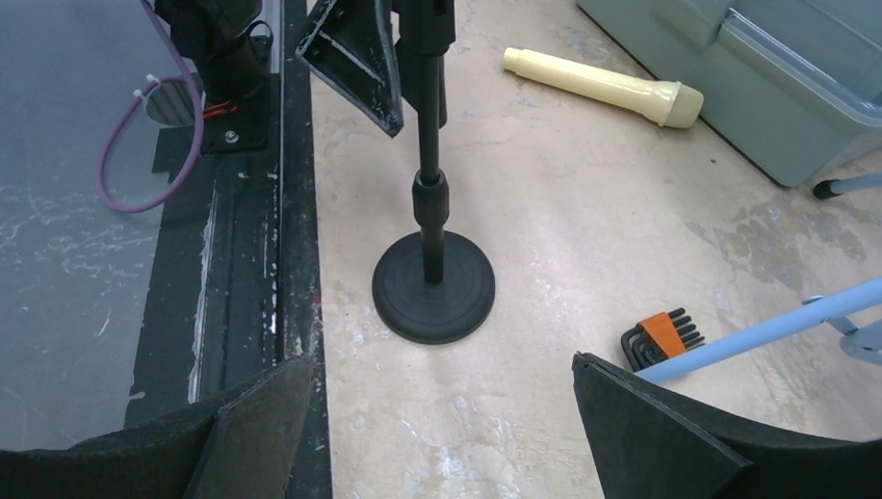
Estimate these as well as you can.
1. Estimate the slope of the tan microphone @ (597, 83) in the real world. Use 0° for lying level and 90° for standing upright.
5 degrees
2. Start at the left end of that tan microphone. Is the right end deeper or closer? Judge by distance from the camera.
closer
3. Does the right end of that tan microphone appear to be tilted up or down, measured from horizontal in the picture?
down
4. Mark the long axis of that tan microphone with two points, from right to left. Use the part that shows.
(698, 112) and (503, 57)
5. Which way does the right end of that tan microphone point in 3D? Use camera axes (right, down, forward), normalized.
(0.87, 0.38, -0.32)
